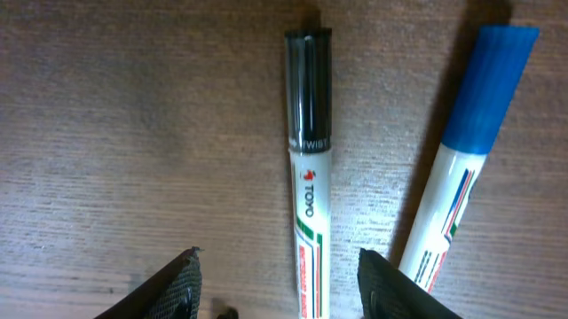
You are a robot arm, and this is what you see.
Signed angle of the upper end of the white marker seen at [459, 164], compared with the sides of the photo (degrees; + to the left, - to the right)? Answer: -21
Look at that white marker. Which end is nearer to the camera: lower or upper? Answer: Upper
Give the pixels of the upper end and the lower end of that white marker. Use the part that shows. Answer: [512, 27] and [413, 283]
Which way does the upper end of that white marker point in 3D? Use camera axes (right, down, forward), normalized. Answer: (0.10, -0.91, -0.41)
